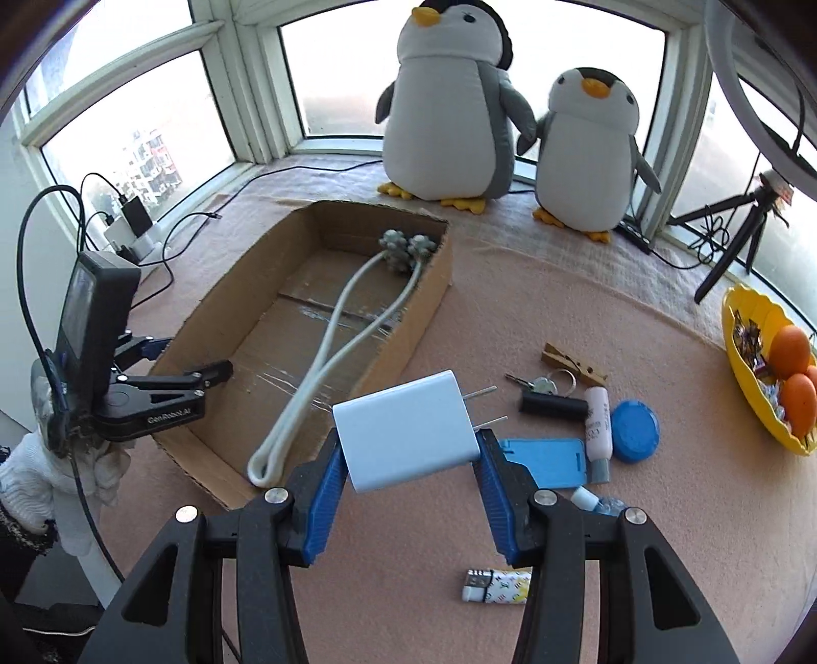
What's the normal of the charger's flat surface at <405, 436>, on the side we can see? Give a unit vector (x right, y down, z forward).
[-0.02, -0.41, -0.91]

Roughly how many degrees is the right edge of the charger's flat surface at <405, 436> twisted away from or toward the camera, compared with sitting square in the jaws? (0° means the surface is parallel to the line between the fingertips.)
1° toward the camera

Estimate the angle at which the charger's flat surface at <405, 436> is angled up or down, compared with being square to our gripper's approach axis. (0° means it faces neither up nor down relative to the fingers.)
35° up

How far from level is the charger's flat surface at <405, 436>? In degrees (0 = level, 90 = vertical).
13°

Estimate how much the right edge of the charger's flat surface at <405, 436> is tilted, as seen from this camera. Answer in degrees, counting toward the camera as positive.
1

